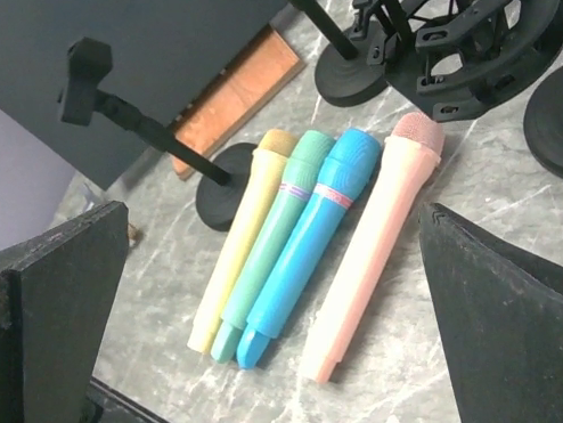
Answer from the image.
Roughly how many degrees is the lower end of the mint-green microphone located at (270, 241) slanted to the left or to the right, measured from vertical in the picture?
25 degrees left
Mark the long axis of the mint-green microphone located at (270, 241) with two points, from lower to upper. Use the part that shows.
(214, 360) and (321, 132)
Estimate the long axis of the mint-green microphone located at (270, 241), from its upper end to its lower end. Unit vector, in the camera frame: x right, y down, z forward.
(-0.43, 0.90, -0.05)
